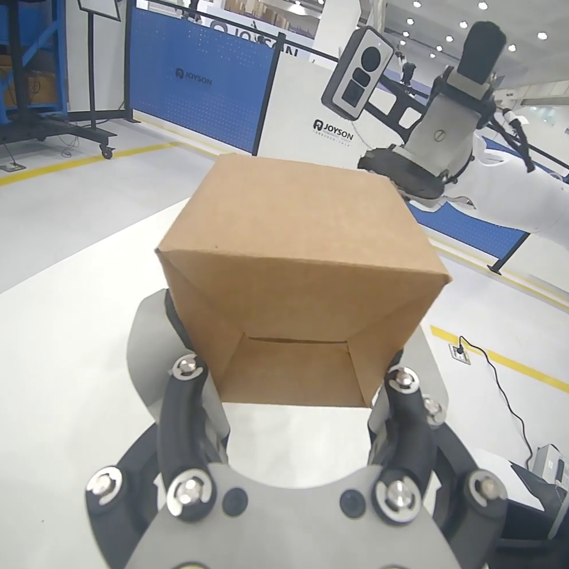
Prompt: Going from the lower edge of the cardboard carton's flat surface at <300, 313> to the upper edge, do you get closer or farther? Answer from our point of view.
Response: closer

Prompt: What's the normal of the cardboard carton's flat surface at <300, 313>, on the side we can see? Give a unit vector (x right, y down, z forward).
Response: [-0.06, 0.66, -0.75]

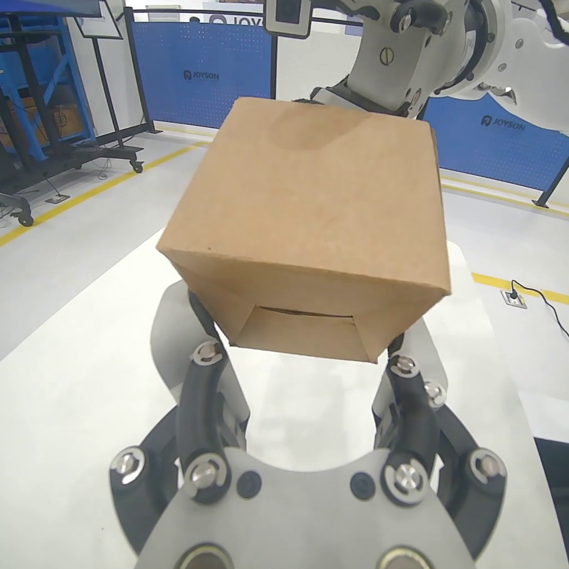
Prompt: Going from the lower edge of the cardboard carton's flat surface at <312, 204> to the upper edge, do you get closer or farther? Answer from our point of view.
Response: farther

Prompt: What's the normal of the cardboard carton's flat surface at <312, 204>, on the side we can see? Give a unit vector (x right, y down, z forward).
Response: [-0.05, -0.49, -0.87]

